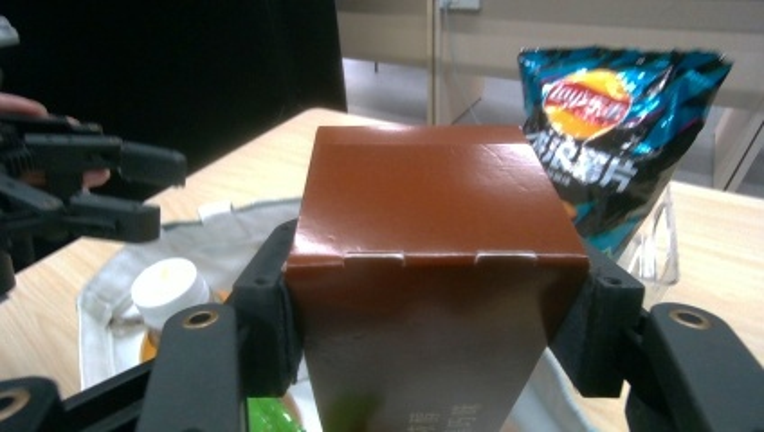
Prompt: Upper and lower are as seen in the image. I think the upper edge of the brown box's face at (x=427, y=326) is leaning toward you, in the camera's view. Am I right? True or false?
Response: True

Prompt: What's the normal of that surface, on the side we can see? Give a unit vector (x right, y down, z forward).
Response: x=0.04, y=0.61, z=-0.79

